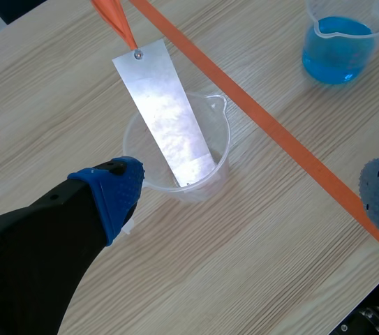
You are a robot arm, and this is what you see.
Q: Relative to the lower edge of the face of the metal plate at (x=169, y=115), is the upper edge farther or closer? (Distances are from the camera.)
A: closer
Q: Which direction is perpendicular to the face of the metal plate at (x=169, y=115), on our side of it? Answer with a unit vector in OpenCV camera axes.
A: (0.10, 0.51, -0.85)
